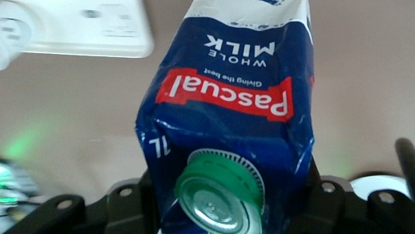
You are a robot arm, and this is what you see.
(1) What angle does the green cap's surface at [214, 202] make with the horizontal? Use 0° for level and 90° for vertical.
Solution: 7°
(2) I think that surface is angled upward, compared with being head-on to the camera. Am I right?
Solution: no
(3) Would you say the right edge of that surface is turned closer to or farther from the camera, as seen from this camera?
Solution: closer
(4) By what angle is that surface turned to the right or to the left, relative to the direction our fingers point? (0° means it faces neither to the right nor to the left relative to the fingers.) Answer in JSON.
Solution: {"direction": "left", "degrees": 15}
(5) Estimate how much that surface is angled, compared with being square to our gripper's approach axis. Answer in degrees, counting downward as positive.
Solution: 20
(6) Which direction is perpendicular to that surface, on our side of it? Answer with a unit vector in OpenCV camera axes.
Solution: (-0.36, 0.62, -0.70)
